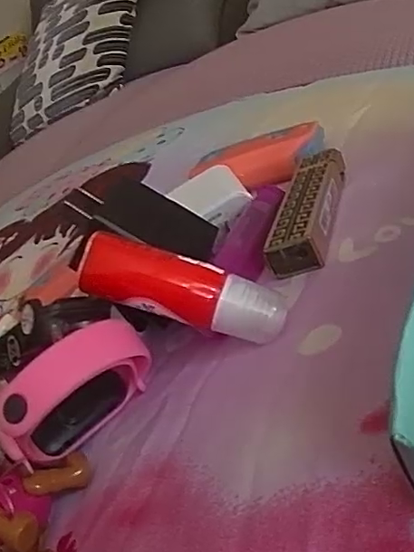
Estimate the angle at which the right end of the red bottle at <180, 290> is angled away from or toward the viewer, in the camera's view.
7° toward
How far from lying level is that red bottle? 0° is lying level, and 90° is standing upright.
41°
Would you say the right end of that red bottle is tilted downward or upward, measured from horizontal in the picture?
down
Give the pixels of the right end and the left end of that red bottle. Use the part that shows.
<282, 326> and <81, 255>
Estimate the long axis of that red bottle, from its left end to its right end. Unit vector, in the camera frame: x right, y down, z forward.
x=0.93, y=0.36, z=-0.08
